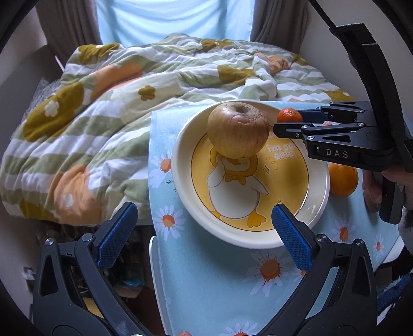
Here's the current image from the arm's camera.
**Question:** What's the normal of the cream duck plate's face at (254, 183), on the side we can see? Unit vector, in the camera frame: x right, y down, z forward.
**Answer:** [0.02, -0.47, -0.88]

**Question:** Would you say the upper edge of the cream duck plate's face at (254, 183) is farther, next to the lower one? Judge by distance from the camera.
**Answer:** Yes.

